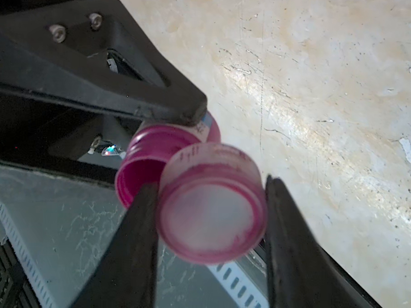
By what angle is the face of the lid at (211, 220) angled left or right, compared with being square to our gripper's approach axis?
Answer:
right by 3°
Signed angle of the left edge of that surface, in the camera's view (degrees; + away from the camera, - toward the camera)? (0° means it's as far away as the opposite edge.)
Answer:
-5
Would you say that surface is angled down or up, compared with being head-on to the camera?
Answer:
down
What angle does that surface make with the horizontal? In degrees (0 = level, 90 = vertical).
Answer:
37°
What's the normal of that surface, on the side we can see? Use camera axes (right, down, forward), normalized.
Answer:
(0.04, 0.58, -0.81)
